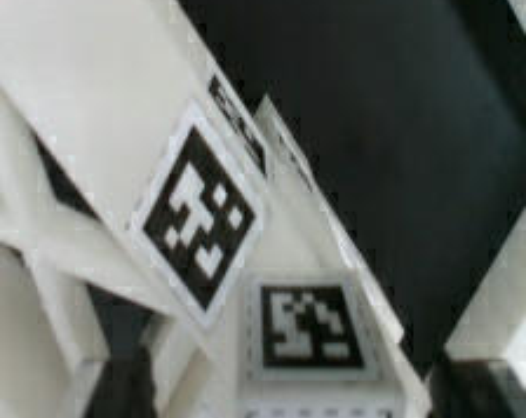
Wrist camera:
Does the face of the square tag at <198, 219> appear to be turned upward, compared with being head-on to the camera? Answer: no
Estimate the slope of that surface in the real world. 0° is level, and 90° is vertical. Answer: 2 degrees
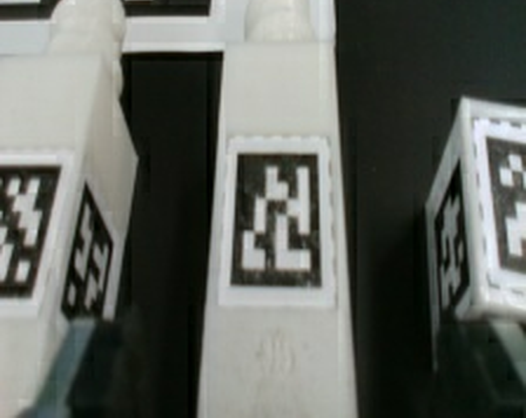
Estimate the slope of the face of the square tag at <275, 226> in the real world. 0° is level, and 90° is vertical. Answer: 1 degree
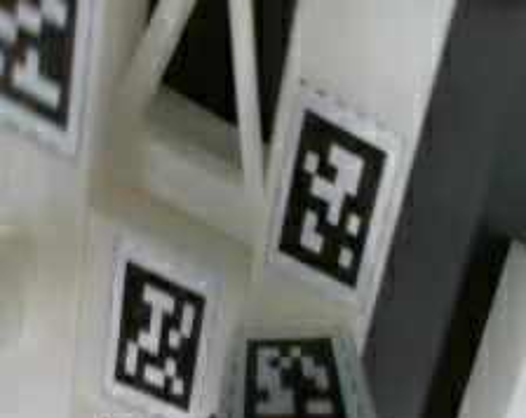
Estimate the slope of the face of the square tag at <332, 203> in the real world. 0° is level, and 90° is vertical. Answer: 3 degrees
